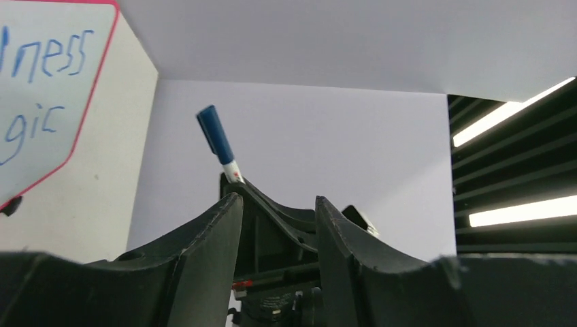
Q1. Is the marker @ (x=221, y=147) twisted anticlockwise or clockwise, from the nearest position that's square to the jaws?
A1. anticlockwise

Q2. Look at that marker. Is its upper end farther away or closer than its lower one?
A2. closer

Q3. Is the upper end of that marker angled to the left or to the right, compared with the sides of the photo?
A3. left

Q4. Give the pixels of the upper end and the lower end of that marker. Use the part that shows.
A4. (x=203, y=108) and (x=238, y=185)

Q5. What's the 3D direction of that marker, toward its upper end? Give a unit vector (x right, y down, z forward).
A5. x=-0.25, y=-0.79, z=-0.56

